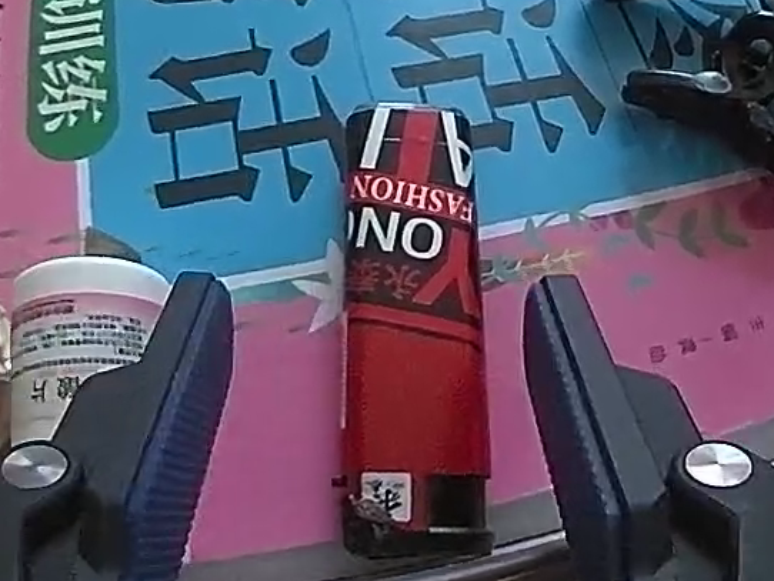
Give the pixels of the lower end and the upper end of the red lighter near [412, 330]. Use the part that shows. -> [417, 556] and [406, 103]
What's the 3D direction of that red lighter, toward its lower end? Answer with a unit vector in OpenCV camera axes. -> x=0.01, y=0.94, z=-0.35
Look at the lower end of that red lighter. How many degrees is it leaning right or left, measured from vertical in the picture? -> 1° right
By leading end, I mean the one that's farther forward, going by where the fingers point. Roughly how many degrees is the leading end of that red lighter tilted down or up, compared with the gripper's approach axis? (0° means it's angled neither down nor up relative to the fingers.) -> 40° up
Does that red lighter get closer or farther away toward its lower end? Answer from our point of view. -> Closer
